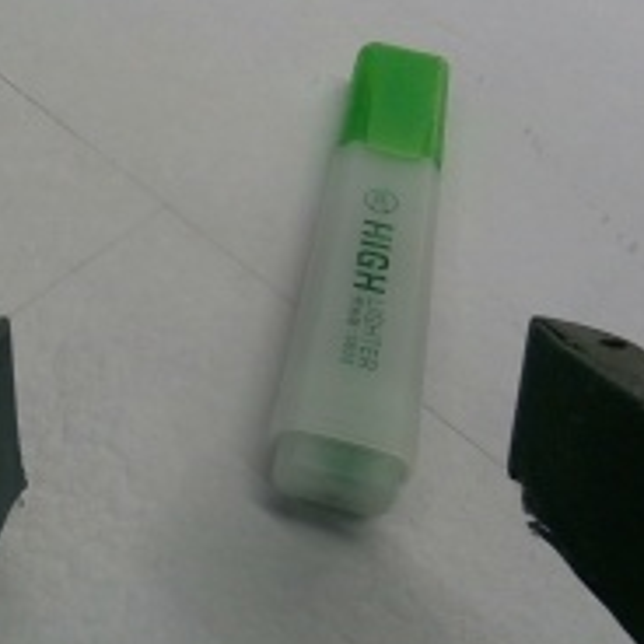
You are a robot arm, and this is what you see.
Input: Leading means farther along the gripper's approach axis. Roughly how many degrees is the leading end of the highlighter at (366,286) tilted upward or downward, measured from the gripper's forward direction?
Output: 37 degrees upward
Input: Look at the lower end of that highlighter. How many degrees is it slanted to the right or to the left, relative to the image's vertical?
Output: 10 degrees to the left
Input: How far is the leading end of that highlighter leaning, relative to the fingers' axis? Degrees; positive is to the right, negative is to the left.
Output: 18
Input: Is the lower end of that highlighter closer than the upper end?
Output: yes
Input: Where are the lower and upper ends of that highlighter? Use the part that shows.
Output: (326,516) and (407,45)
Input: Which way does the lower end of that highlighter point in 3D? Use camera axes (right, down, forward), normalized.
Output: [-0.16, 0.79, -0.59]
